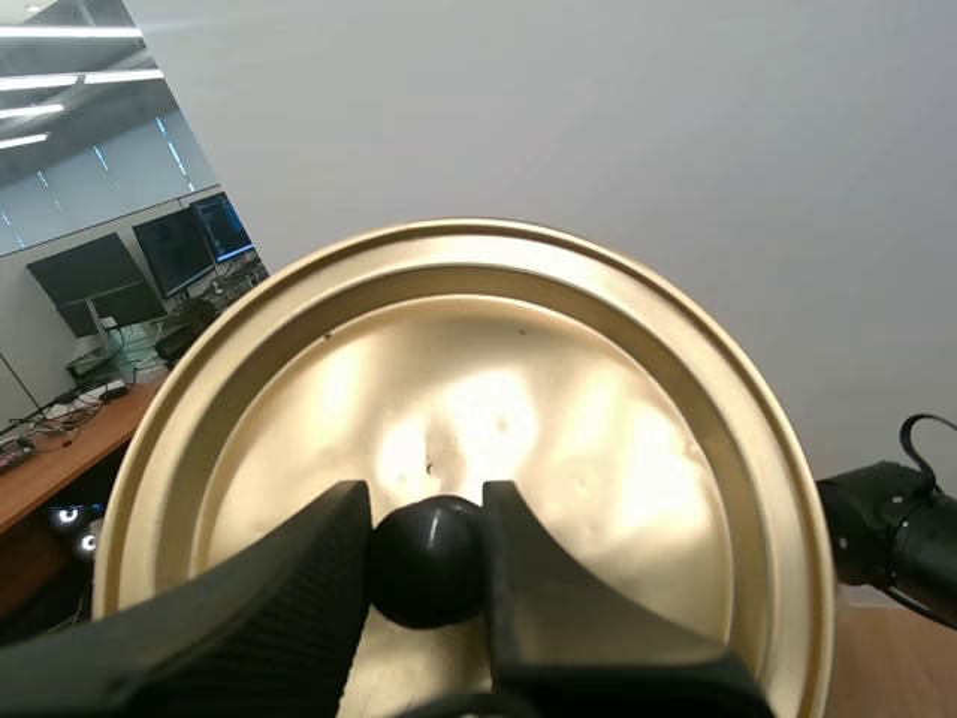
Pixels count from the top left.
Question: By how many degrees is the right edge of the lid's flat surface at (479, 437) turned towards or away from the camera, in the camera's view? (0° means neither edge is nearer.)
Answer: 7° towards

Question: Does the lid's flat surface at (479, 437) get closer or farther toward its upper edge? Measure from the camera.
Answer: farther

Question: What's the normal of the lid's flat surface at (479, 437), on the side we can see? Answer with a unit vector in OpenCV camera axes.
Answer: [-0.13, -0.30, -0.95]

